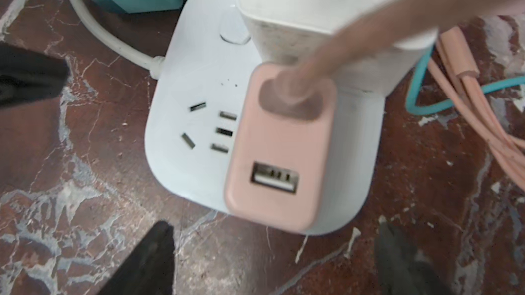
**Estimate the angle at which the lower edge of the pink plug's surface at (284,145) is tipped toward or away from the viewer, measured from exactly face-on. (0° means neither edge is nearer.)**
0 degrees

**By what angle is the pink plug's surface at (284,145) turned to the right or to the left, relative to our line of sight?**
left by 1 degree

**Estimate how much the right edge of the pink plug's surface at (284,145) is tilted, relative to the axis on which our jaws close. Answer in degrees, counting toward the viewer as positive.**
3

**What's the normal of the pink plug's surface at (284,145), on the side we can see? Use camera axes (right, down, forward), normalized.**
[-0.07, 0.00, -1.00]

